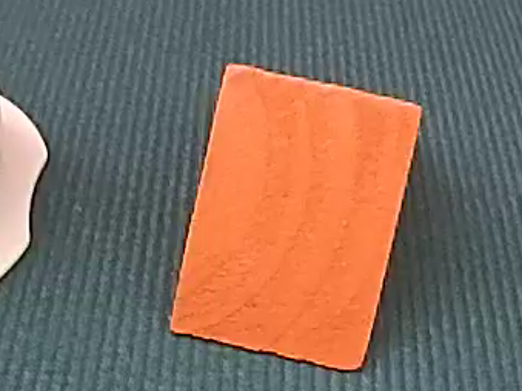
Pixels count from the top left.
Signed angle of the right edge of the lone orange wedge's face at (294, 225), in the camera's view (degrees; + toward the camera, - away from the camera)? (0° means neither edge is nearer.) 1
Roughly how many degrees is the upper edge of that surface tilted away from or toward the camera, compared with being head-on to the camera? toward by 2°
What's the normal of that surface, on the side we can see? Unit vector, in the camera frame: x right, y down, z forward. [-0.05, 0.00, -1.00]
